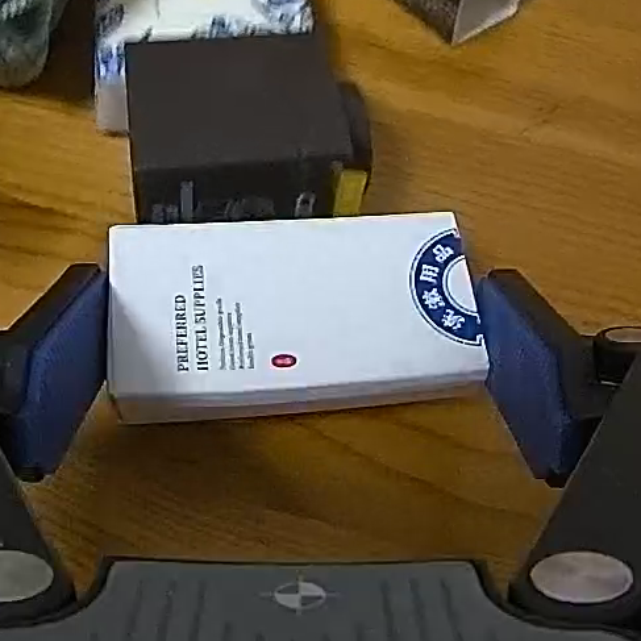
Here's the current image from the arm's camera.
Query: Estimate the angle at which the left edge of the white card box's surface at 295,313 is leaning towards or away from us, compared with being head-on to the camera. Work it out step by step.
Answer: Normal (right, down, forward): [0.13, -0.28, -0.95]
Result: towards us by 7 degrees
